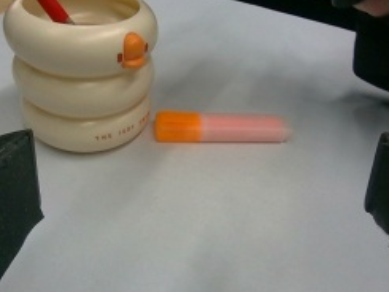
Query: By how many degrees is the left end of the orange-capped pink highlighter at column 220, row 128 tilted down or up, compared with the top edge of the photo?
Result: up by 3 degrees
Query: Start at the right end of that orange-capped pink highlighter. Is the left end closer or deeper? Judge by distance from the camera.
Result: closer
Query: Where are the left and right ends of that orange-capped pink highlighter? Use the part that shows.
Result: column 154, row 125 and column 289, row 131
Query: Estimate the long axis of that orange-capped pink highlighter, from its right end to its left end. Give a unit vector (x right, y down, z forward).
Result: [-0.97, -0.03, -0.24]
